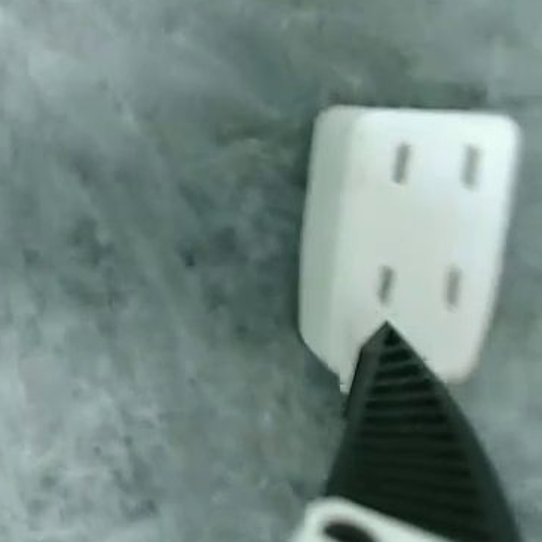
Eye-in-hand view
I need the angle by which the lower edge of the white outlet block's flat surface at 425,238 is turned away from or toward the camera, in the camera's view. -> away from the camera by 9°
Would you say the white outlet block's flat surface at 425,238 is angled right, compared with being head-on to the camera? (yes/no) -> yes
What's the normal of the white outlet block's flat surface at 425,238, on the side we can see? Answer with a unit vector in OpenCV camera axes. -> x=0.28, y=0.18, z=-0.94
